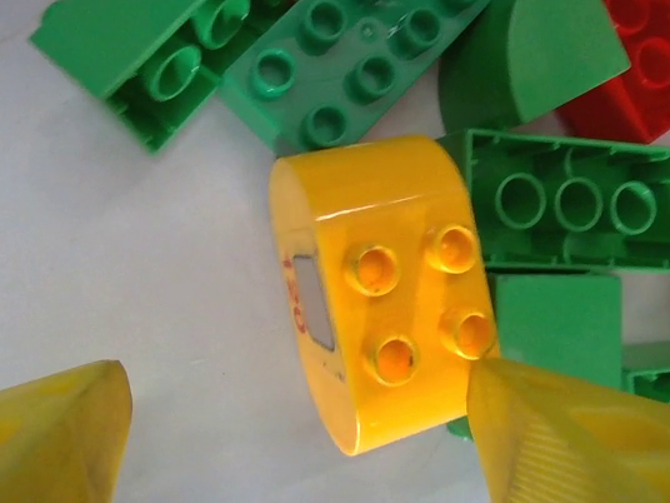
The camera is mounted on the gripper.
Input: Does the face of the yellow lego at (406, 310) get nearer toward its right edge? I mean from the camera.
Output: no
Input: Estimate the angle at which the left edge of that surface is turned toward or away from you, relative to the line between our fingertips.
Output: toward me by 12°
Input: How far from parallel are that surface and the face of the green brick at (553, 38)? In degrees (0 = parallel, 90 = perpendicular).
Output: 1°
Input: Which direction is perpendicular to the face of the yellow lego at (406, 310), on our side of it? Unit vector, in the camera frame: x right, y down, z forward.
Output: [0.27, 0.05, -0.96]
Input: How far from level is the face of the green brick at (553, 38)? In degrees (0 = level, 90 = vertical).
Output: 1°
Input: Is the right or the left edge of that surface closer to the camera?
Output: the left edge
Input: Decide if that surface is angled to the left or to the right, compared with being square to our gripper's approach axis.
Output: to the right
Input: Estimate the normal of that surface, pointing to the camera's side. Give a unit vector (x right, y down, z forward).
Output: [0.27, 0.07, -0.96]
